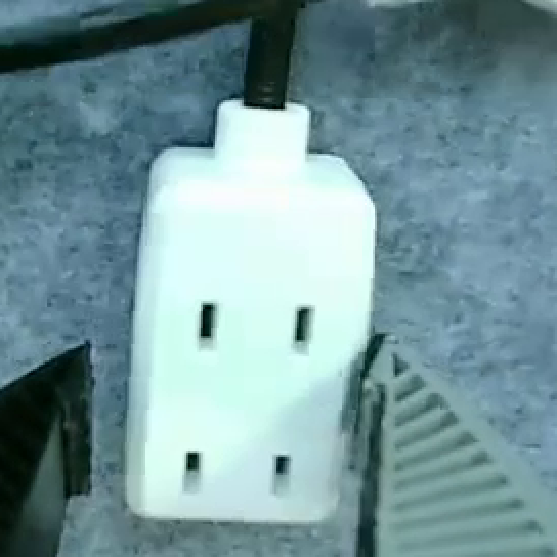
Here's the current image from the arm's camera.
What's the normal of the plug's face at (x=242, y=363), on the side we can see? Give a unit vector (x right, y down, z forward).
[0.13, 0.30, -0.94]
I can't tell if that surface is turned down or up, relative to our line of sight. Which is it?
Down
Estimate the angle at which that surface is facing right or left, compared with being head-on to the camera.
Right by 6 degrees
